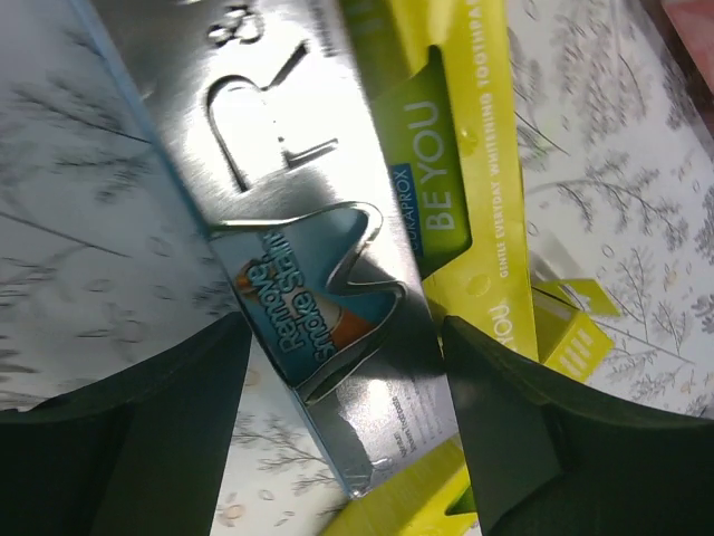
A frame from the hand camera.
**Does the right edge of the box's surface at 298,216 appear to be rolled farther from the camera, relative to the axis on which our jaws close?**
Yes.

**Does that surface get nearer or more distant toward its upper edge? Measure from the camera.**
Nearer.

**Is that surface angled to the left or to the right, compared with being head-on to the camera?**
To the right.

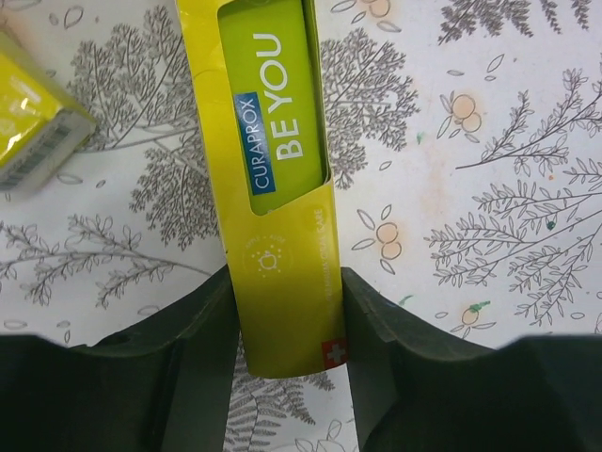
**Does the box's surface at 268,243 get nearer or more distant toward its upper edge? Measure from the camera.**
Nearer.

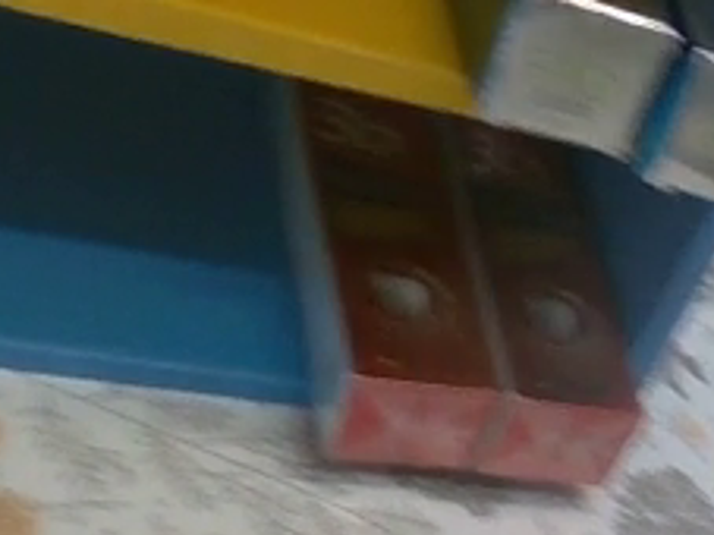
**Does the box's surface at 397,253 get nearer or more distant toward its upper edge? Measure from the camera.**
More distant.

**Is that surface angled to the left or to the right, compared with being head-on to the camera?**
To the right.

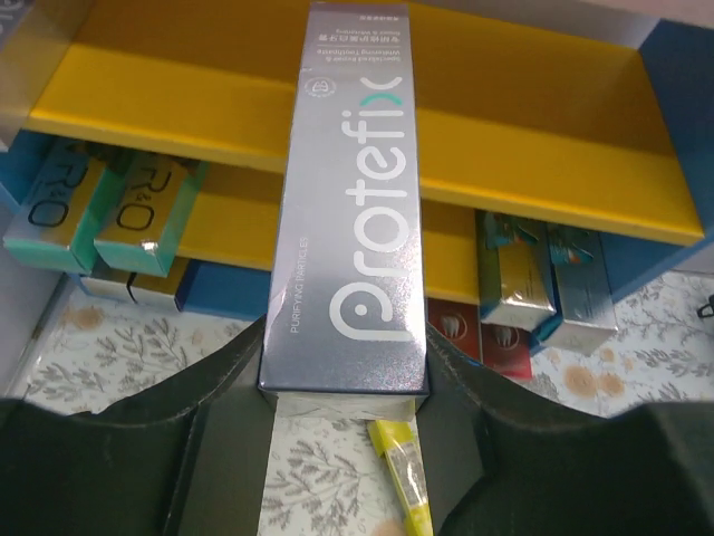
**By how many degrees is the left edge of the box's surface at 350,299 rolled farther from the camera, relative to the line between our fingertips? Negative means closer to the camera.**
-1

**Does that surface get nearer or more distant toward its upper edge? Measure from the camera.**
More distant.

